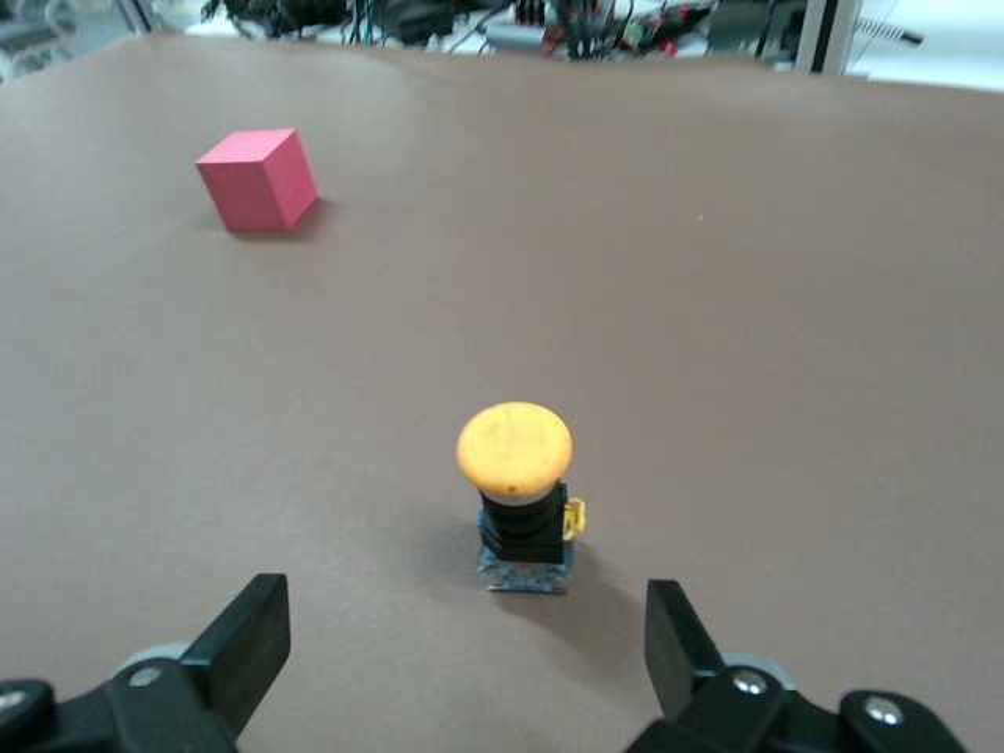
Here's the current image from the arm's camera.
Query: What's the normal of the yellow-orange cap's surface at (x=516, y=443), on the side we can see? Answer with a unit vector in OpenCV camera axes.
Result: [-0.14, -0.70, -0.70]
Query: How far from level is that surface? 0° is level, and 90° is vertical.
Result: 2°
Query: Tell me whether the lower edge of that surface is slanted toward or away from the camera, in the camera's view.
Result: toward
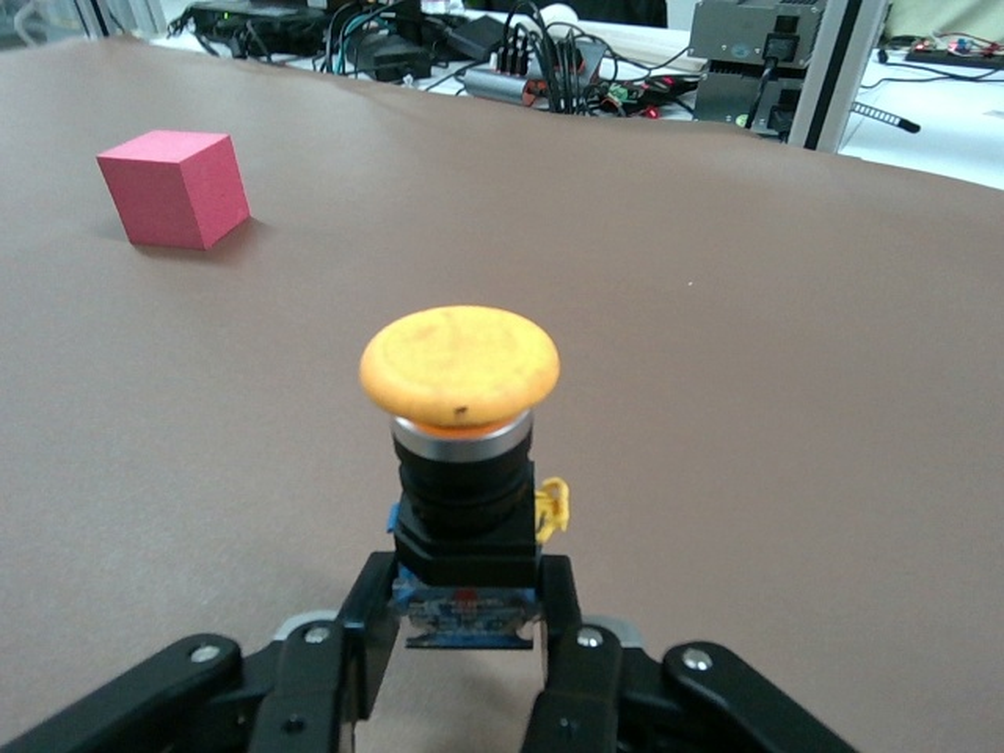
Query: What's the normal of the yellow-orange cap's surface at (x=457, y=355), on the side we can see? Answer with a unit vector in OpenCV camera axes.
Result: [-0.01, -0.81, -0.59]
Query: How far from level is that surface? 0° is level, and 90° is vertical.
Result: 1°
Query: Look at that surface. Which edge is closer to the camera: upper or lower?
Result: lower
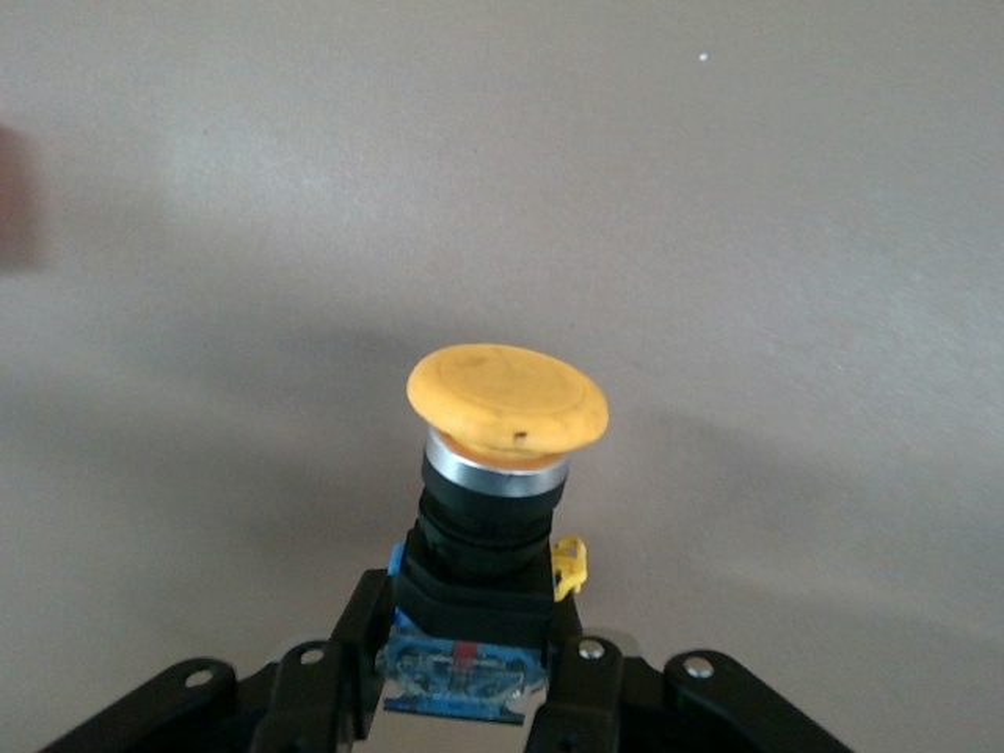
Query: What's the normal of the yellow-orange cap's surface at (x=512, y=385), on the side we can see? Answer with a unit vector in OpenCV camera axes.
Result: [0.13, -0.87, -0.47]
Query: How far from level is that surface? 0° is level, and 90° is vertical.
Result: 67°
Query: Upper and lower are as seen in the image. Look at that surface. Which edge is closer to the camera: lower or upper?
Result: lower
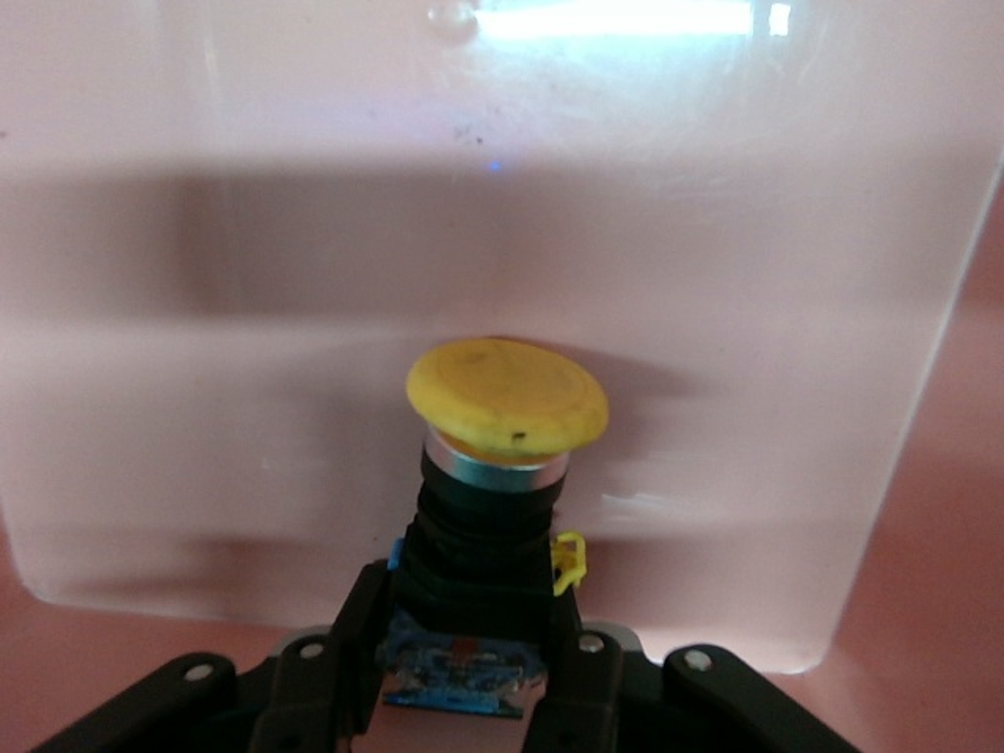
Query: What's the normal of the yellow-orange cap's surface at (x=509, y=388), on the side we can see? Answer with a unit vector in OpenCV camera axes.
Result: [0.09, -0.73, -0.68]
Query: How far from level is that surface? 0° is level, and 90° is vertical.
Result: 68°
